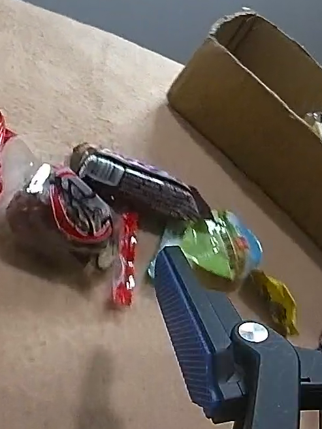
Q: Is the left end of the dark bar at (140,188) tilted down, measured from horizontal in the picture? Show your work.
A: Ends: left (70,154); right (209,221)
Result: no
